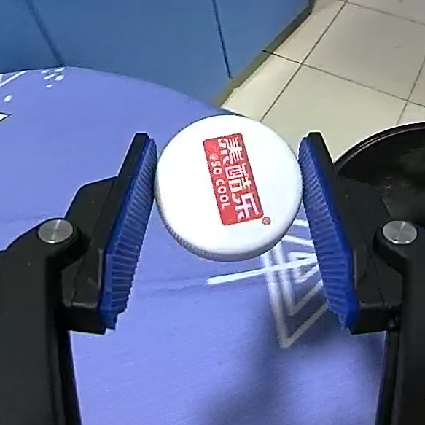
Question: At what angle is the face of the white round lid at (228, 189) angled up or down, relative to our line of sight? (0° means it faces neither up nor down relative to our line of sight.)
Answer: Up by 13°

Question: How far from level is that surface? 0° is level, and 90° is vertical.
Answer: 19°

